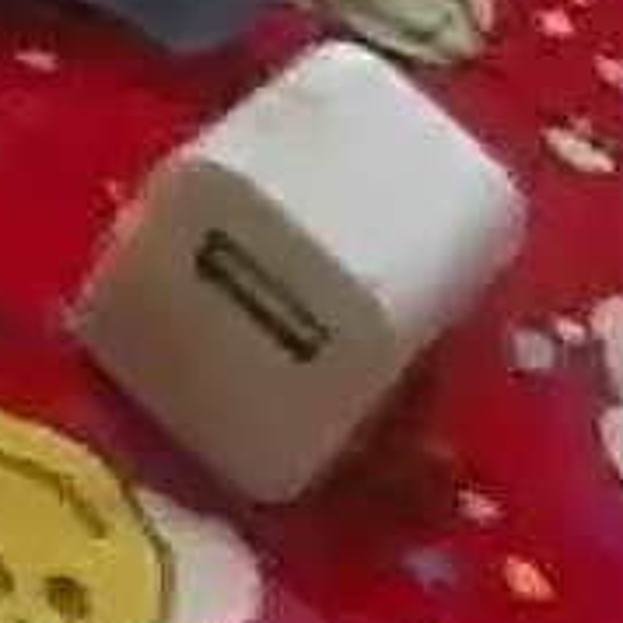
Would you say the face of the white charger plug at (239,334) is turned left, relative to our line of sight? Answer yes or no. yes
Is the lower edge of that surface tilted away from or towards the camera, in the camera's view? away
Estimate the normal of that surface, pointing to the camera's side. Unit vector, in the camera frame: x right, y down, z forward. (-0.43, 0.37, -0.83)
